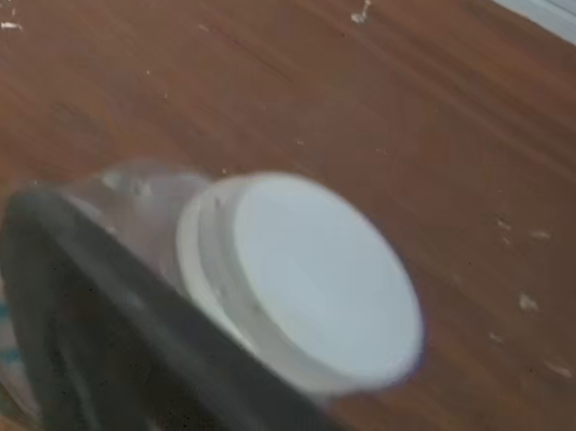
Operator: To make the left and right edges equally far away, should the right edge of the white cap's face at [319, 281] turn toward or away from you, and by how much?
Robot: Turn it toward me by 35°
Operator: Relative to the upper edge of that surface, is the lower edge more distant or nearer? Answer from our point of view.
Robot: Nearer
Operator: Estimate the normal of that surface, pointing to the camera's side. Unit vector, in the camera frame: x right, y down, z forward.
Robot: x=0.52, y=-0.37, z=-0.77
